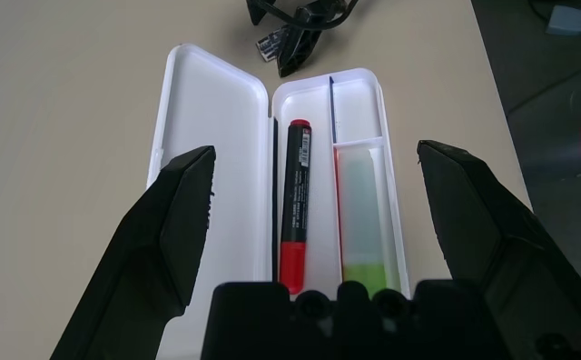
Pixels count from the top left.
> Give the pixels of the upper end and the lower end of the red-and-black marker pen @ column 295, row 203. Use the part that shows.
column 300, row 119 and column 290, row 293
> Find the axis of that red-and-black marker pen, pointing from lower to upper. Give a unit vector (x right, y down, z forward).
[0.06, -0.95, 0.30]
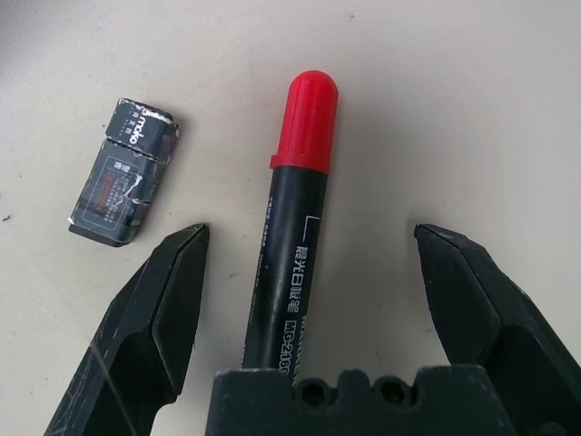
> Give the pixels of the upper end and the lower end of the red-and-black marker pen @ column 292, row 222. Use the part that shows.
column 315, row 71 and column 269, row 374
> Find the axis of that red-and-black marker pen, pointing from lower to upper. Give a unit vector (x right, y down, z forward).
[0.15, -0.99, 0.08]
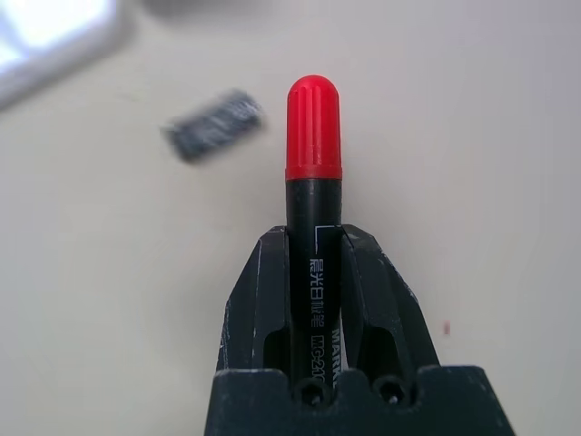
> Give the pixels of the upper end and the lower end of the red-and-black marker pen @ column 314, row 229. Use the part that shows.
column 312, row 75 and column 315, row 387
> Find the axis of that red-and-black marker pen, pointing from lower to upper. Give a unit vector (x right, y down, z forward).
[-0.01, -1.00, 0.05]
